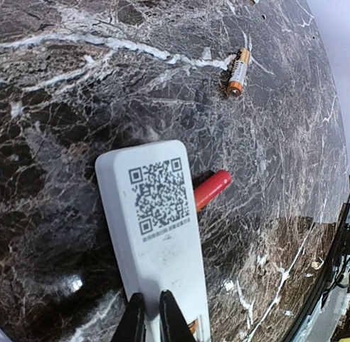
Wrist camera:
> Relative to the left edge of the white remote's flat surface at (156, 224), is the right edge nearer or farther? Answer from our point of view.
farther
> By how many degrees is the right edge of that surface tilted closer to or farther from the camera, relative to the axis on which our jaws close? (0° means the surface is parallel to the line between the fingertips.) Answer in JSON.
{"direction": "farther", "degrees": 35}
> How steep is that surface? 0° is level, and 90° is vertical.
0°
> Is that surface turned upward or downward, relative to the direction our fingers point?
up
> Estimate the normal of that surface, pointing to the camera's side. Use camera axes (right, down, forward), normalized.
[0.65, -0.02, -0.76]
